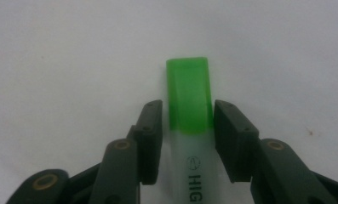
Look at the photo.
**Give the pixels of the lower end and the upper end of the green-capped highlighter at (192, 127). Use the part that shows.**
(196, 203) and (188, 58)

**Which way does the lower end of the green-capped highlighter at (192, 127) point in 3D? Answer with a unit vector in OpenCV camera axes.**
x=0.04, y=0.99, z=-0.13

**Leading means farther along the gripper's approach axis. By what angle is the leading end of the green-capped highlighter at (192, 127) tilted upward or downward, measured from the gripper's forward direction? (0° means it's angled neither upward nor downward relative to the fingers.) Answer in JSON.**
{"direction": "up", "degrees": 66}

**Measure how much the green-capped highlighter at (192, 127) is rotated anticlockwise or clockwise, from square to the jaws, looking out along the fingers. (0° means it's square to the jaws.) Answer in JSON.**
{"direction": "anticlockwise", "degrees": 3}

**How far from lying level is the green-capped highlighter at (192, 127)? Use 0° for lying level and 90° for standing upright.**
2 deg

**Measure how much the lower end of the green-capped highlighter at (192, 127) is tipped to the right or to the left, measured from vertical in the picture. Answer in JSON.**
{"direction": "right", "degrees": 3}

